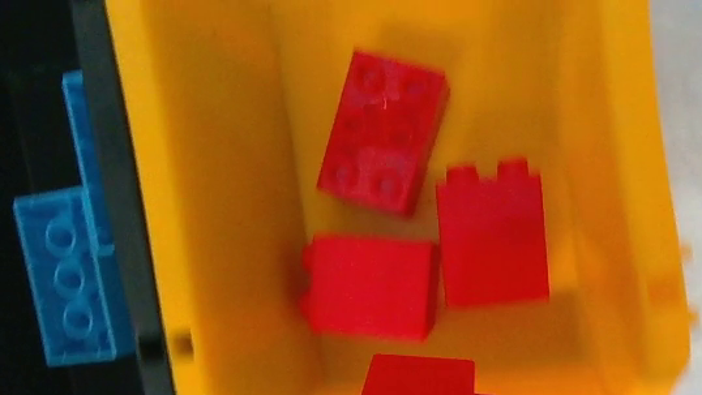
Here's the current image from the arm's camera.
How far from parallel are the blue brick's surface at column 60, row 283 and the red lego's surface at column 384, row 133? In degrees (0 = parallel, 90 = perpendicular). 2°
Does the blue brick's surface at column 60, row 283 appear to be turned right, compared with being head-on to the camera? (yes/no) No
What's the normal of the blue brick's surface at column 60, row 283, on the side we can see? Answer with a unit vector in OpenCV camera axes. (-0.22, -0.10, -0.97)
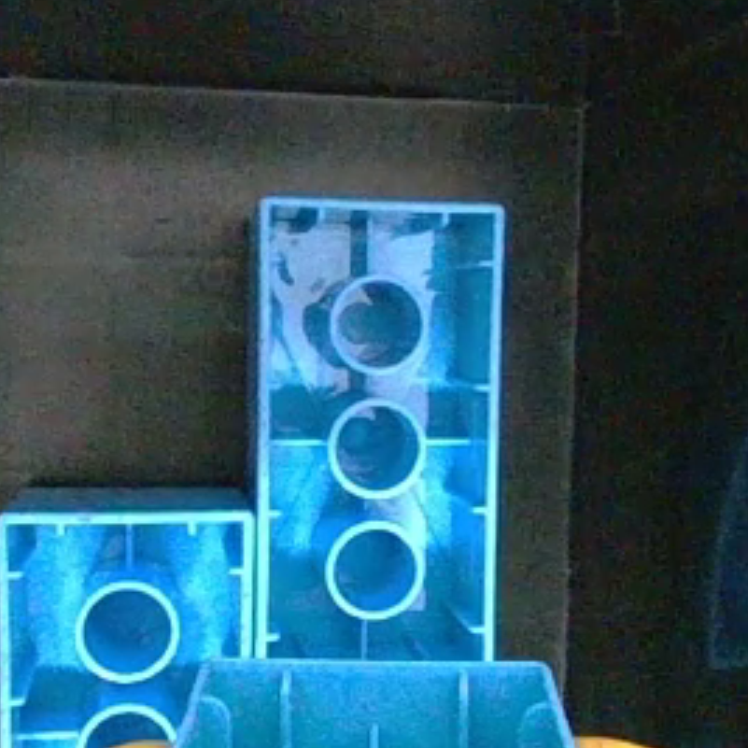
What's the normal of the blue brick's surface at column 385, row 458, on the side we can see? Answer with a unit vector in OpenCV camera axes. (0.17, 0.05, -0.98)
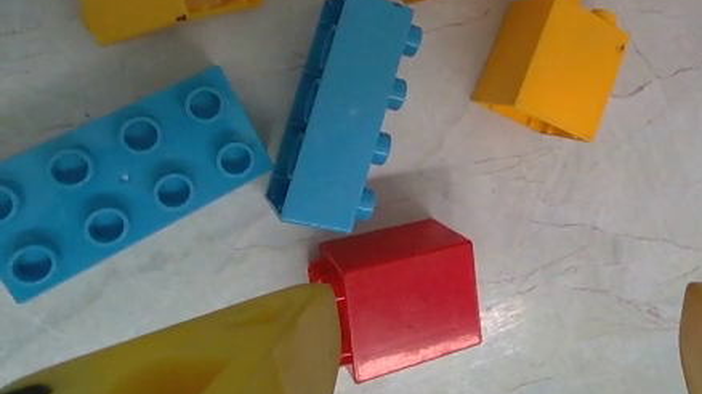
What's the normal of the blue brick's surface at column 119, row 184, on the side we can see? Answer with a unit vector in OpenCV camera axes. (0.24, 0.15, -0.96)
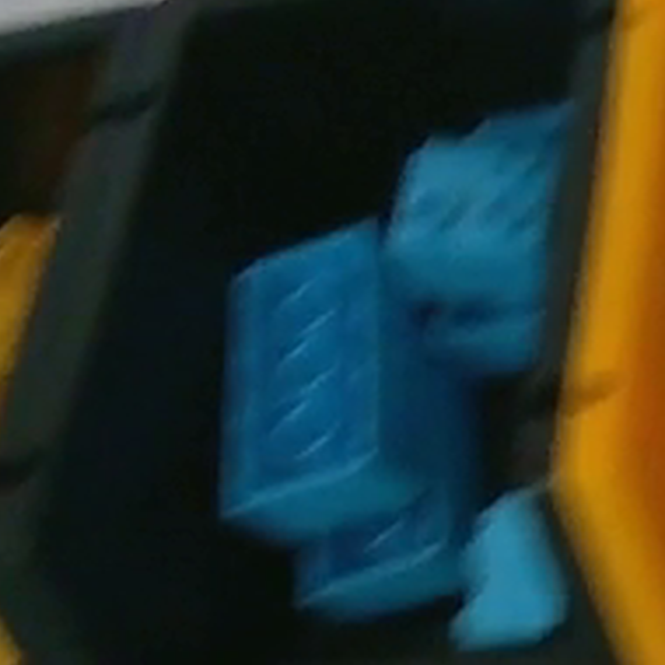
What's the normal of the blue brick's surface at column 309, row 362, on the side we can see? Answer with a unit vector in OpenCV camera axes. (-0.49, -0.44, -0.75)
